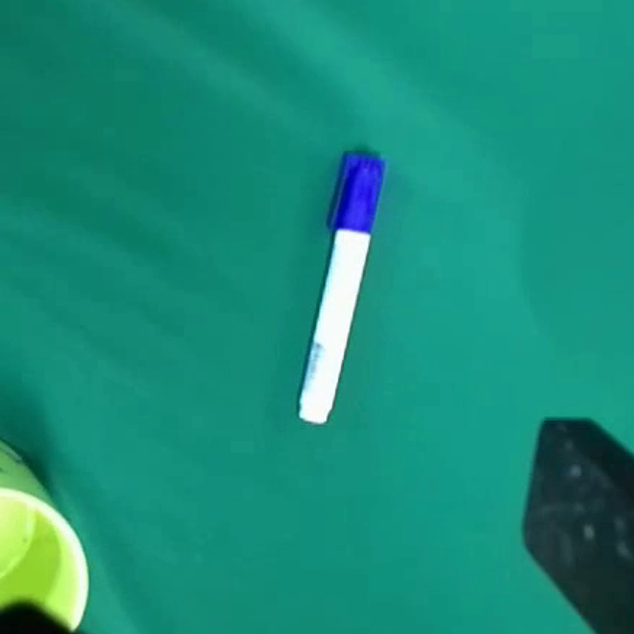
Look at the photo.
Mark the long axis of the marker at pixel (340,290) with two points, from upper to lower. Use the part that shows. (368,152) and (312,424)
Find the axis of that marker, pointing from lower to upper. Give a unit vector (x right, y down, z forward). [0.19, -0.98, -0.09]
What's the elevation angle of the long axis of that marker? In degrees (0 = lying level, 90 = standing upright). 1°
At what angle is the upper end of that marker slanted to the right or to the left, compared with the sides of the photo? 12° right
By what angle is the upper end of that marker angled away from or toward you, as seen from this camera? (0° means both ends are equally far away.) 4° toward
